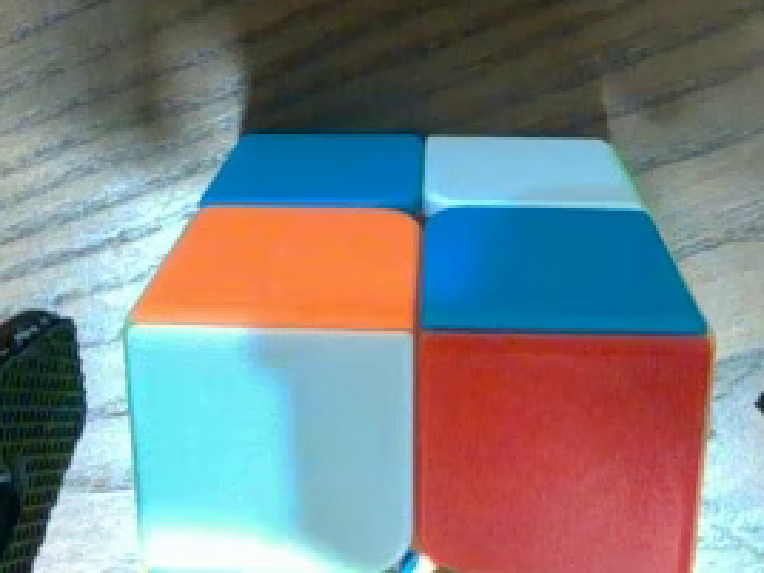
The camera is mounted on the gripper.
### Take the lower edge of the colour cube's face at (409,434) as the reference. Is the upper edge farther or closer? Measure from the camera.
closer

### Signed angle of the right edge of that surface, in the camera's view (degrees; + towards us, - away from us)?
2

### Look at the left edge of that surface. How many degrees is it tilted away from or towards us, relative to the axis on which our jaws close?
1 degree away

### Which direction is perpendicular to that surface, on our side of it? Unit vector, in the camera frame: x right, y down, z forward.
x=-0.06, y=0.37, z=-0.93

